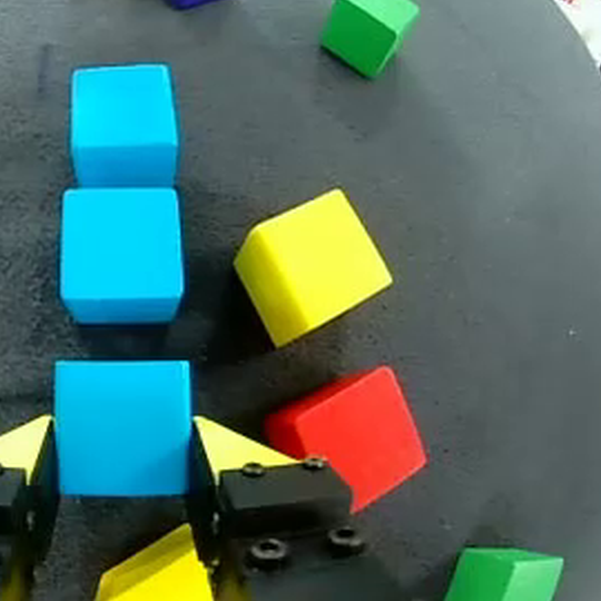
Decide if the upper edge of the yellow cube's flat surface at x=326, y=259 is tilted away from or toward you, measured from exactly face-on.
Away from me
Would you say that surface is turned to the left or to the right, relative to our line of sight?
To the right
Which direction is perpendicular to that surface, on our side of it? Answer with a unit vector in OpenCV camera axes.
(0.32, -0.27, -0.91)
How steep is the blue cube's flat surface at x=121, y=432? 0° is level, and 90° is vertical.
2°
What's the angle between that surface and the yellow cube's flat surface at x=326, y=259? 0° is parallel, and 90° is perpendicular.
3°
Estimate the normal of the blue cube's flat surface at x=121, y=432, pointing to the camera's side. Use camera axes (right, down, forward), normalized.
(0.32, -0.22, -0.92)
